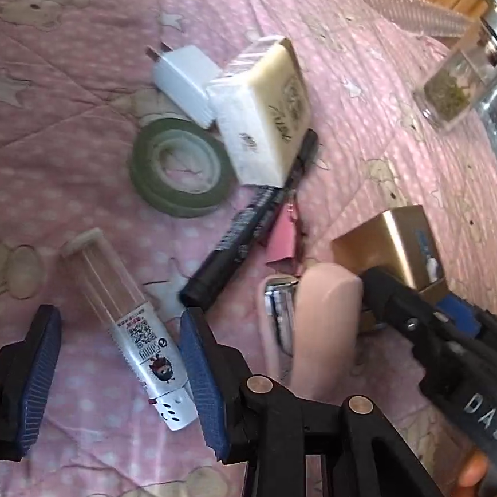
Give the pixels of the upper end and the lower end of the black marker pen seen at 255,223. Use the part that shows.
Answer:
321,136 and 184,305
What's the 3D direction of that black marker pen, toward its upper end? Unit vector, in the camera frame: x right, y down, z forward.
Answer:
x=0.52, y=-0.63, z=0.57
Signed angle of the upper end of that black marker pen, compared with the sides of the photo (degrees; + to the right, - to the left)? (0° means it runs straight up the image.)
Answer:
39
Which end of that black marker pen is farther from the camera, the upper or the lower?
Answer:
upper
